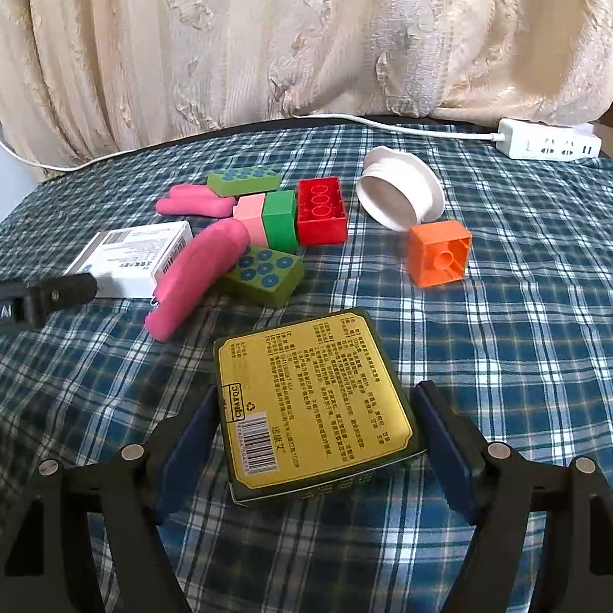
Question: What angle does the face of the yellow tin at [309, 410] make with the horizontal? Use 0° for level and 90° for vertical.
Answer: 4 degrees

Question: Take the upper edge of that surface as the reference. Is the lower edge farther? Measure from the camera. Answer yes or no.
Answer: No

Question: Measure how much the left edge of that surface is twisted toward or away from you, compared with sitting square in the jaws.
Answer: Away by 2 degrees

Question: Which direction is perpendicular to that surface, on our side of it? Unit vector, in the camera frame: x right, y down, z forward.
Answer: (-0.06, -0.64, -0.77)

